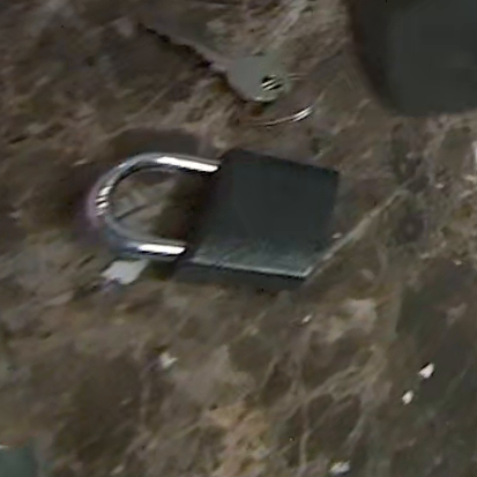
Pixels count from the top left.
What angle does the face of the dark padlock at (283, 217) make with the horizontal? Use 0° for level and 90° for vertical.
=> 1°
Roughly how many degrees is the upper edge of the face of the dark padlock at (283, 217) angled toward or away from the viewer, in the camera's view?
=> away by 25°
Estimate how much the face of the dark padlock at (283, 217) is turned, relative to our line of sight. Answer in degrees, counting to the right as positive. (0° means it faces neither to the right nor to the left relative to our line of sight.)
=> 26
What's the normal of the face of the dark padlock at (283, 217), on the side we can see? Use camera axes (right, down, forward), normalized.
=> (0.38, -0.38, -0.84)
